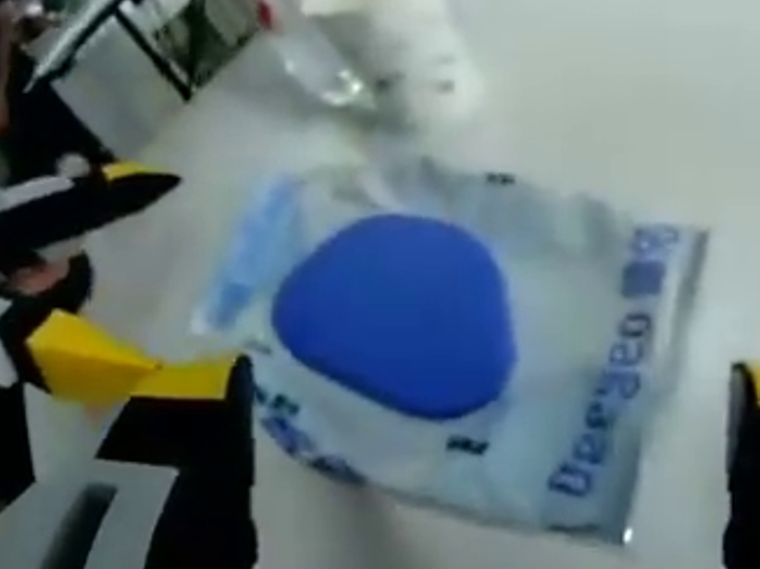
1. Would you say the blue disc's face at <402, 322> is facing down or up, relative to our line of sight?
Up.
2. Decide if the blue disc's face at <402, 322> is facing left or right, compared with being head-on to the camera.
Left.
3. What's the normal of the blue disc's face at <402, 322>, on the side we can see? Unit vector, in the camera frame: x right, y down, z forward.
x=-0.52, y=-0.43, z=-0.74
